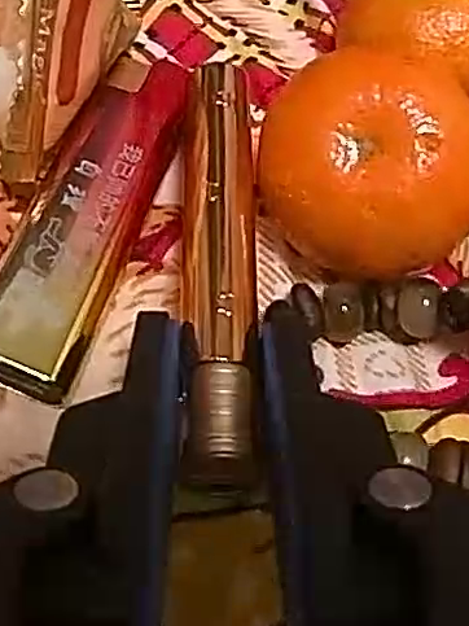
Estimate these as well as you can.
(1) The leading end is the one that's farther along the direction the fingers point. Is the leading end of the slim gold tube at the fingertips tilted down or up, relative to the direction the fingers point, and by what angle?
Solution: up by 32°
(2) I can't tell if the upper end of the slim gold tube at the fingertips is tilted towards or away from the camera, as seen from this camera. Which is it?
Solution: away from the camera
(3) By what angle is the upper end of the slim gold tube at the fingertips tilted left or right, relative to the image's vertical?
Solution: 0°
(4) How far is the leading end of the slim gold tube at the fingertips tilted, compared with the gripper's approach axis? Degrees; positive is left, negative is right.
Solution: 0
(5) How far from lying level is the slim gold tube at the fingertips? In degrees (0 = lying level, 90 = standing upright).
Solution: 2°
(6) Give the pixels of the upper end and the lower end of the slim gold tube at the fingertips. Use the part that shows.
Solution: x=217, y=61 and x=221, y=504
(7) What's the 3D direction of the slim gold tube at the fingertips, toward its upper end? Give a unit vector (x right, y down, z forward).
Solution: x=-0.02, y=-0.87, z=0.49
